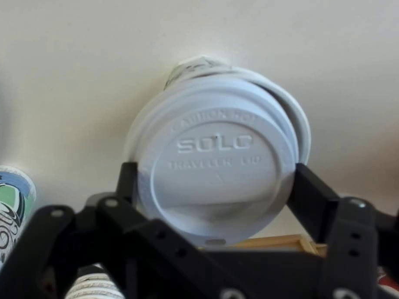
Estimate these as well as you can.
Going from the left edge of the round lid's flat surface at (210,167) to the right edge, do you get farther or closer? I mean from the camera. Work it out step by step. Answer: Normal (right, down, forward): [0.12, 0.41, -0.90]
Result: Farther.
